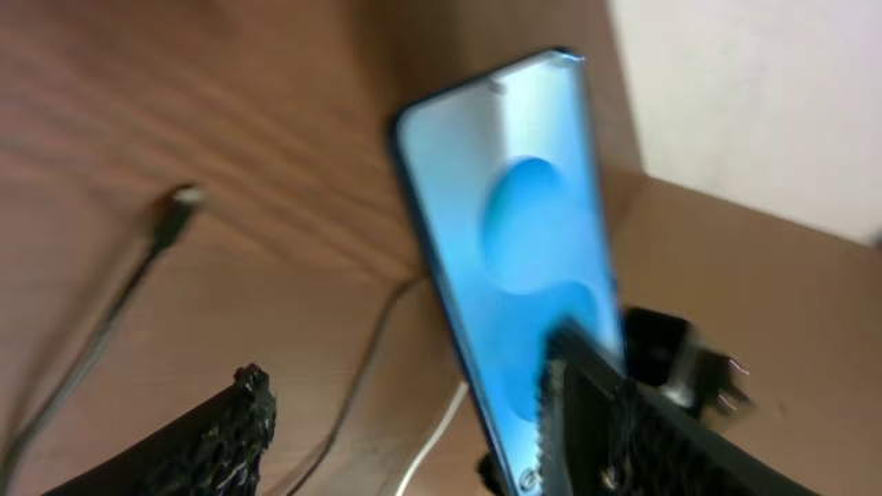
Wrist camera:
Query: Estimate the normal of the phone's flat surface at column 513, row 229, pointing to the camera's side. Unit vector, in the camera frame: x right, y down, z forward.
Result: x=0.56, y=0.20, z=-0.81
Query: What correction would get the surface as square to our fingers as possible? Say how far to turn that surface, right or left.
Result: Turn it left by 35 degrees
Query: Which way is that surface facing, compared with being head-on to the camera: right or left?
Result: Right
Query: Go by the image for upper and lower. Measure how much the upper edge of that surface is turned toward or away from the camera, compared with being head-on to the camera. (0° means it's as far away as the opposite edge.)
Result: Toward by 14 degrees
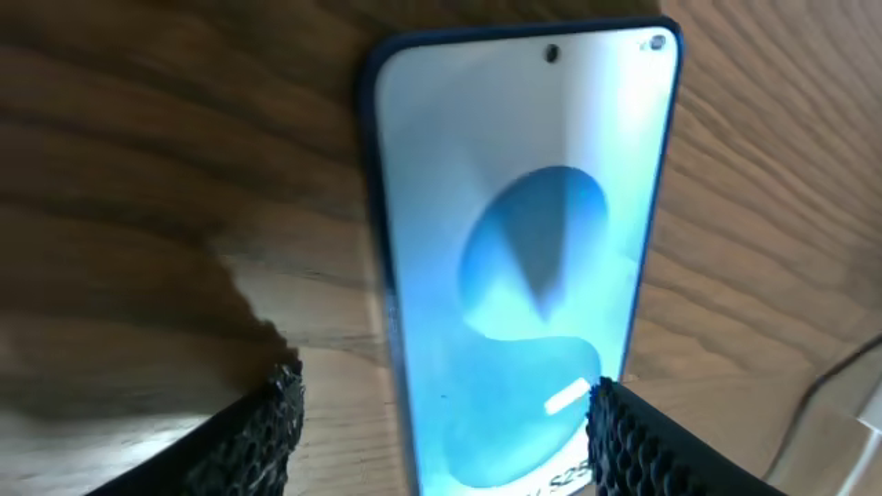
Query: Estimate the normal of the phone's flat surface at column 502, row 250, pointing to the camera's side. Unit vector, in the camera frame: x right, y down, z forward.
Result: x=0.44, y=0.40, z=-0.80
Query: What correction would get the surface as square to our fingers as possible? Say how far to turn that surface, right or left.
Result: Turn it left by 27 degrees
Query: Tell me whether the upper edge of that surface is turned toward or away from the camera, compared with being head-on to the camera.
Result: Toward
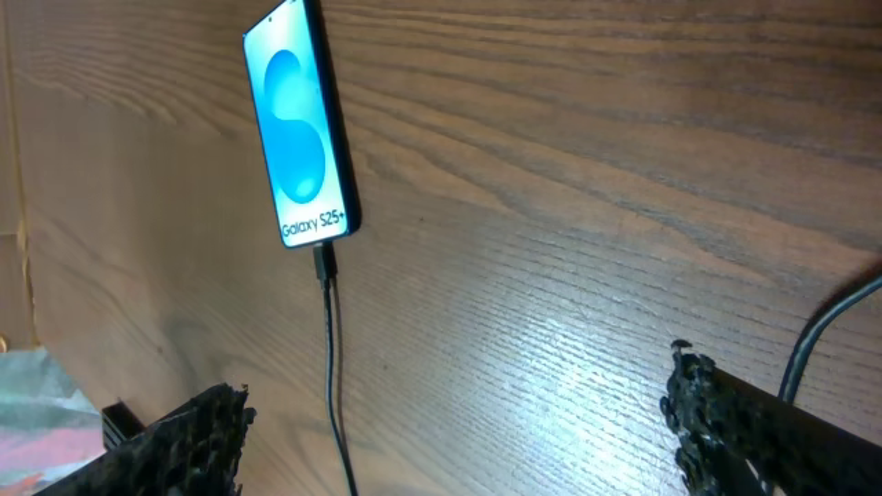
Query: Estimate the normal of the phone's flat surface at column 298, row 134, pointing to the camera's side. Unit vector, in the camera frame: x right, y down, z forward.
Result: x=-0.58, y=0.14, z=-0.80
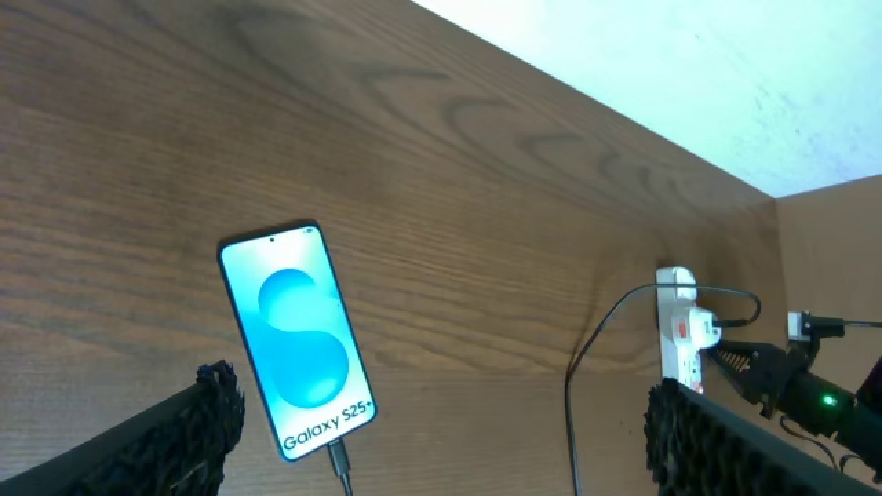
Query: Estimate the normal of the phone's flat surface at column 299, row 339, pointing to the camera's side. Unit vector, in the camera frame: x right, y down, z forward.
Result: x=0.53, y=-0.15, z=-0.83
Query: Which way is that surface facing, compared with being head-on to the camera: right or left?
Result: Right
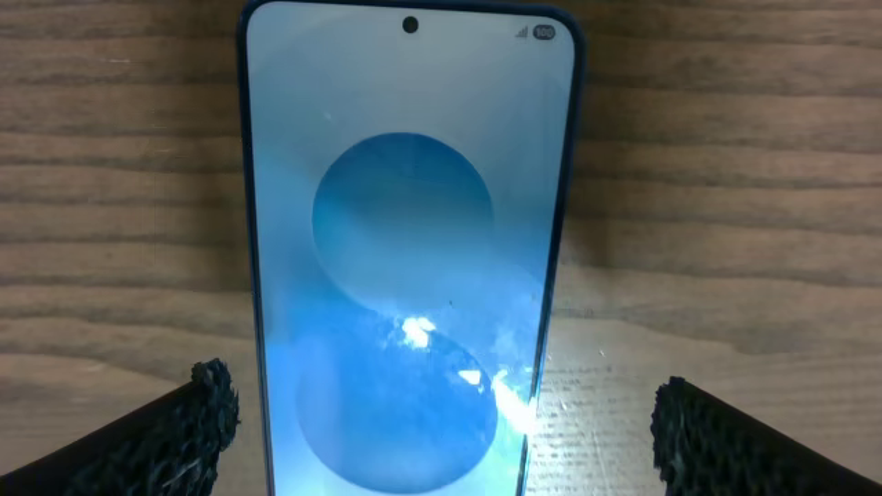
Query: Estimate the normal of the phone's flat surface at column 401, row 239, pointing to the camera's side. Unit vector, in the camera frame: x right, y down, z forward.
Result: x=0.01, y=0.30, z=-0.95
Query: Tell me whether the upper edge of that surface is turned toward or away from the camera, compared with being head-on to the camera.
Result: Toward
